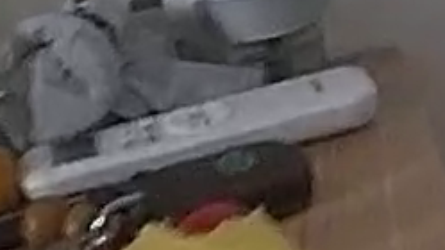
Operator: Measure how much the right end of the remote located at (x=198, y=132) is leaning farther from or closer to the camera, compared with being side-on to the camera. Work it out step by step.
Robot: Ends: right (x=375, y=86); left (x=20, y=178)
Axis, left to right (right, down, forward): [0.96, -0.25, 0.10]
Result: Farther from the camera by 4 degrees.
